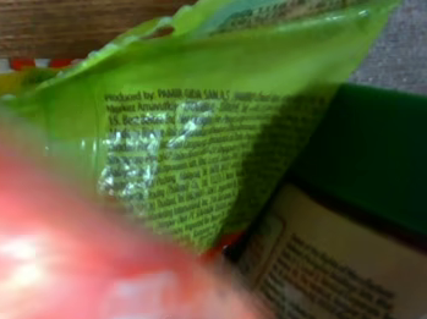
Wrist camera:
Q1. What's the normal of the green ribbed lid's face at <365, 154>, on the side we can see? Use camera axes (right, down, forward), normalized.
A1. (-0.58, -0.21, -0.79)

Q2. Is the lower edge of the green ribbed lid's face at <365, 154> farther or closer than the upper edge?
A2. Closer

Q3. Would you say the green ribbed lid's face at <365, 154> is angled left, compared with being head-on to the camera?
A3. Yep

